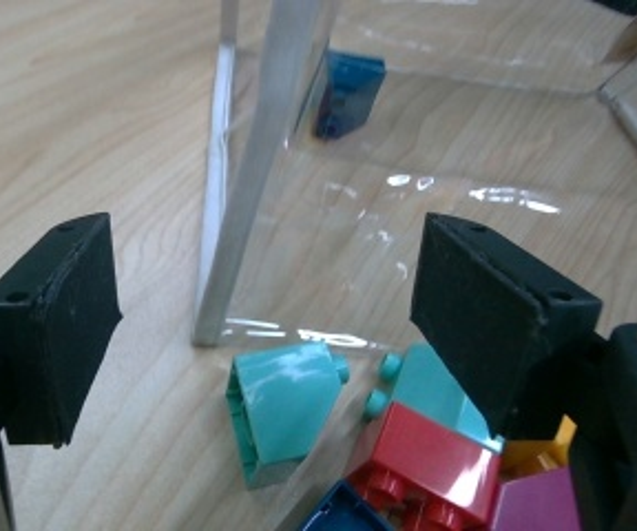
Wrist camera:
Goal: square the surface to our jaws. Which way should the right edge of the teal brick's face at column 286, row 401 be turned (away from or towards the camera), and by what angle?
turn it 7° towards the camera
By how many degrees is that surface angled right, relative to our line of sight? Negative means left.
12
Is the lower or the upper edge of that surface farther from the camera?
upper
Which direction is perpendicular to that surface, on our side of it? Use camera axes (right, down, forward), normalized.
(0.25, -0.53, -0.81)
